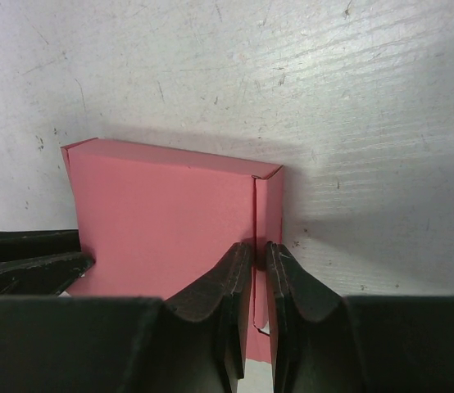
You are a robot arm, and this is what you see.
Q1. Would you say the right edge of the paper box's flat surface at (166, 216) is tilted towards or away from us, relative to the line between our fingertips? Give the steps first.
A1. Normal (right, down, forward): [-0.48, 0.30, -0.82]
Line between the fingertips: [1.00, 0.01, -0.10]
Result: towards

